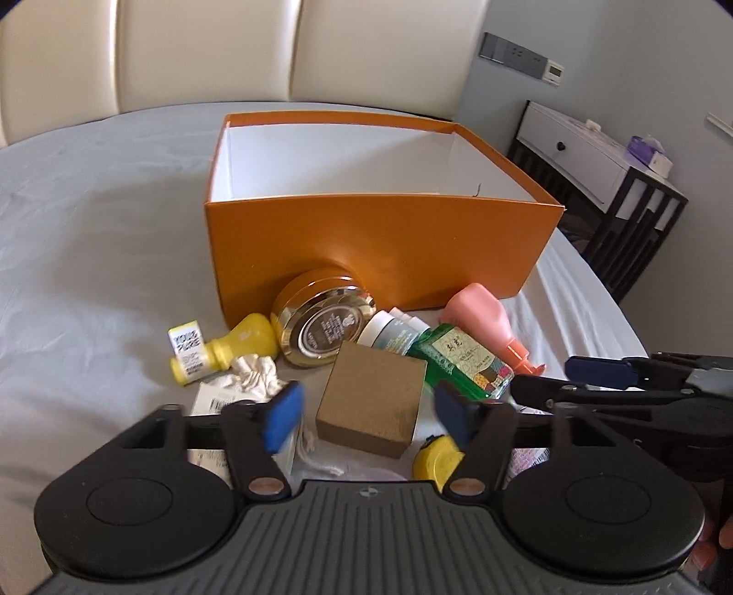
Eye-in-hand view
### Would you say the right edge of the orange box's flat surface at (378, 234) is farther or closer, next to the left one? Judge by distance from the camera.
Farther

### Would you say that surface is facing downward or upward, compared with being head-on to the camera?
Down

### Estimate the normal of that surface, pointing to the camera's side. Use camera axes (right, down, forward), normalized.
[0.27, 0.71, -0.65]

